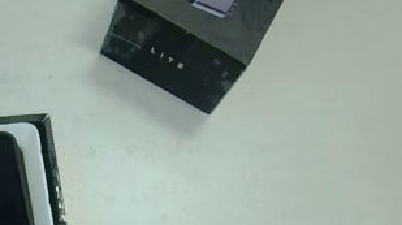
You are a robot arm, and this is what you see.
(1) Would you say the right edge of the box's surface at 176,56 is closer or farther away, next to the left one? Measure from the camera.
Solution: Closer
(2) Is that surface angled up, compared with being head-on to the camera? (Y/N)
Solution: N
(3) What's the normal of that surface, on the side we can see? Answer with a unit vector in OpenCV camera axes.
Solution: (-0.28, 0.56, -0.78)
